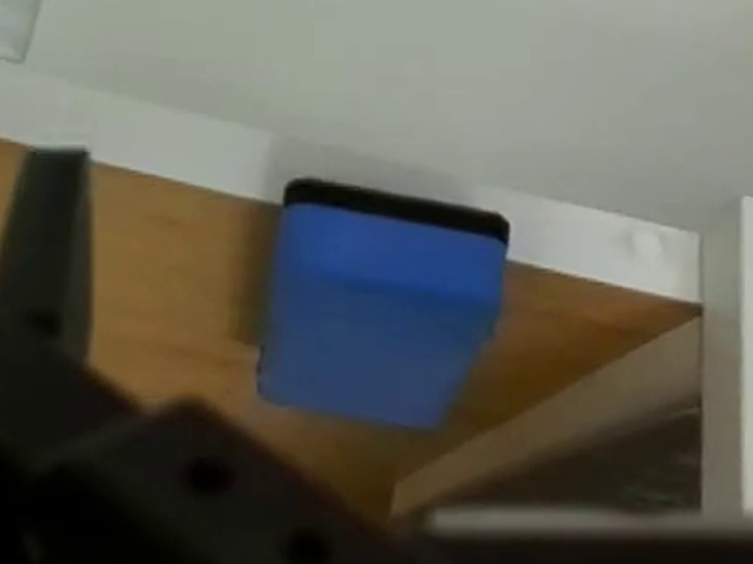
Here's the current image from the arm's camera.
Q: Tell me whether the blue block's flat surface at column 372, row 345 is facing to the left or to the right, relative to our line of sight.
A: to the left
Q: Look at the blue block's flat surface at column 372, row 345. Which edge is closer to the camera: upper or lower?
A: the upper edge
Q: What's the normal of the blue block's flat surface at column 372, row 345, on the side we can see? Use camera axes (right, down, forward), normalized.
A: x=-0.14, y=0.91, z=-0.40
